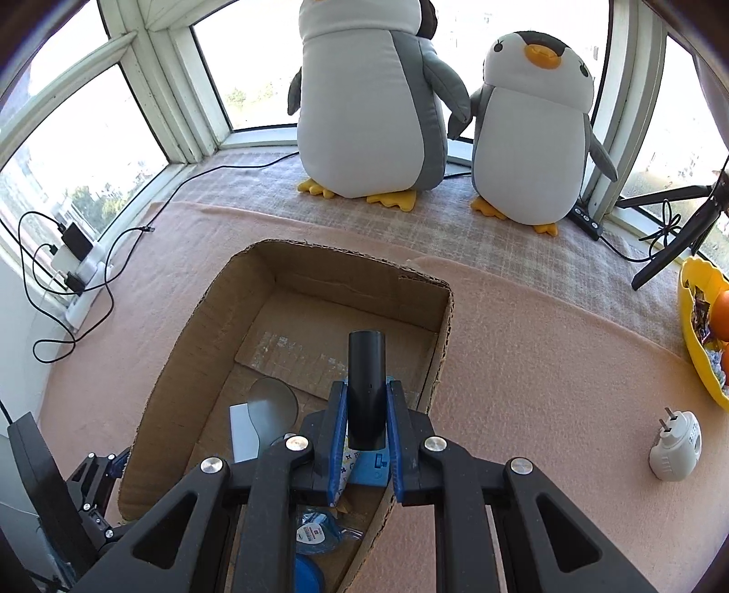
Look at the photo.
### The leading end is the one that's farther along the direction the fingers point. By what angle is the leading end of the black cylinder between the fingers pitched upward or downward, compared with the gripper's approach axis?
62 degrees up

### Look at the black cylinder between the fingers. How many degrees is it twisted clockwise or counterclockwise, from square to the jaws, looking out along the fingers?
1 degree CW

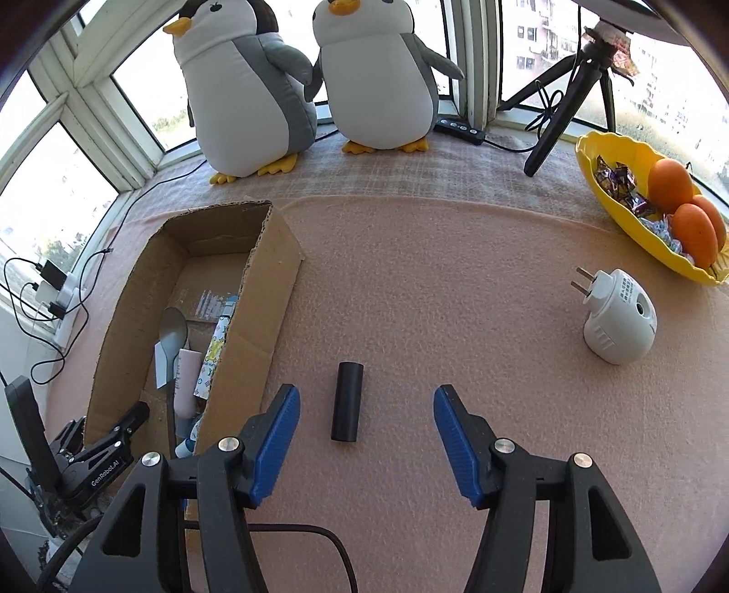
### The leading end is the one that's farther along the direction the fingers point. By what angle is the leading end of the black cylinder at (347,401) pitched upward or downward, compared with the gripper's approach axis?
53 degrees up

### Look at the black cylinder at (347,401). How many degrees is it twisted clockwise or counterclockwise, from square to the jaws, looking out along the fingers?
7 degrees CW

